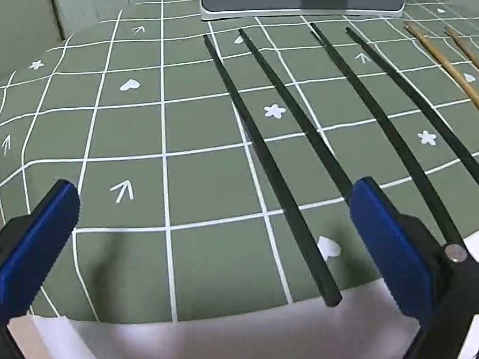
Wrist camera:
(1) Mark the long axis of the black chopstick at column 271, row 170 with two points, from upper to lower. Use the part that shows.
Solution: column 204, row 35 and column 335, row 305
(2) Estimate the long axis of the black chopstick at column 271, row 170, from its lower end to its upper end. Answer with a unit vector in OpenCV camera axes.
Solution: x=-0.30, y=-0.76, z=0.57
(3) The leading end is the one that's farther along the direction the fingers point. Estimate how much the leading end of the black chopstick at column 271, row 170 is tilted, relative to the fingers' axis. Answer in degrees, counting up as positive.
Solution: 22
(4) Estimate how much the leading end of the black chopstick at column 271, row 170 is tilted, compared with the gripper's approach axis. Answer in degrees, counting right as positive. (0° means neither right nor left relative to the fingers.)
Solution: -15
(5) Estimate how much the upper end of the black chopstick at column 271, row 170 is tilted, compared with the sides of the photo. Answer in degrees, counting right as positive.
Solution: -26
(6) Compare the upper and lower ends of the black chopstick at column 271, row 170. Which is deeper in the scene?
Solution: upper
